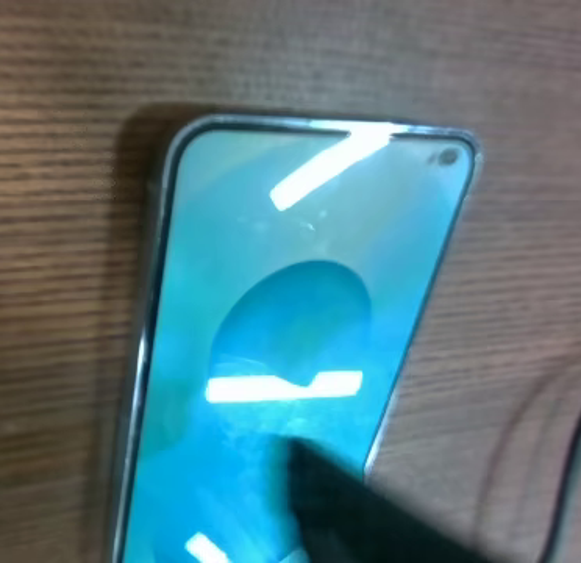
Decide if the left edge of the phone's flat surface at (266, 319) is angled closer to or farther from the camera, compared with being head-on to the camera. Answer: closer
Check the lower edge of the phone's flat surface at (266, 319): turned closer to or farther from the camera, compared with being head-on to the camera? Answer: farther
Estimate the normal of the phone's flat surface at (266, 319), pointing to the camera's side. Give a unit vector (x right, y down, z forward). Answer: [0.55, 0.37, -0.75]
